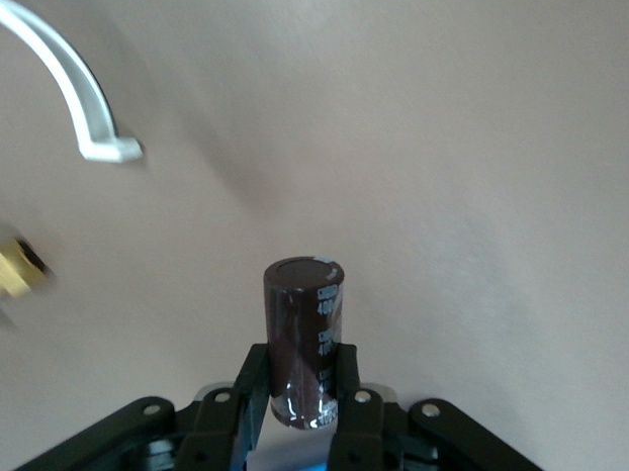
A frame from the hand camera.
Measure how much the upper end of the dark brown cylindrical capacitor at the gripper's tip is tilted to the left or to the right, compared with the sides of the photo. 1° right.
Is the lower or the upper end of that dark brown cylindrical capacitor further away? Lower.
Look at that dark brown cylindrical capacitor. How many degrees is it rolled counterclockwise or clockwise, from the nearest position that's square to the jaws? 3° CW.
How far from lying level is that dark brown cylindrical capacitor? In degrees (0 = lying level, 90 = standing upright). 5°.
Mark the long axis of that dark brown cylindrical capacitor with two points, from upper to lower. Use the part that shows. <305, 257> and <301, 429>
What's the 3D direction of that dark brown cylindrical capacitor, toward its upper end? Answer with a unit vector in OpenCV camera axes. x=0.03, y=-0.96, z=-0.27
